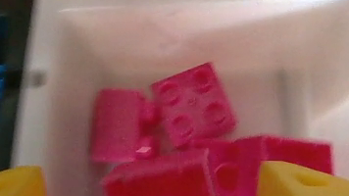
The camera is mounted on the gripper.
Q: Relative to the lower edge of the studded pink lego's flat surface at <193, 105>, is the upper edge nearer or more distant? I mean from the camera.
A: More distant.
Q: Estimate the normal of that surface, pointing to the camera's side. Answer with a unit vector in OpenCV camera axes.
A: (-0.06, -0.20, -0.98)
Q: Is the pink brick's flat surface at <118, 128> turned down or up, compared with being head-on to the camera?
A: Up.
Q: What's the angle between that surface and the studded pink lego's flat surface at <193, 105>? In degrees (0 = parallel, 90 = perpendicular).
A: 3°.
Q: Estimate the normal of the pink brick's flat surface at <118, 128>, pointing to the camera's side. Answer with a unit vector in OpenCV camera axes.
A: (-0.06, -0.26, -0.96)
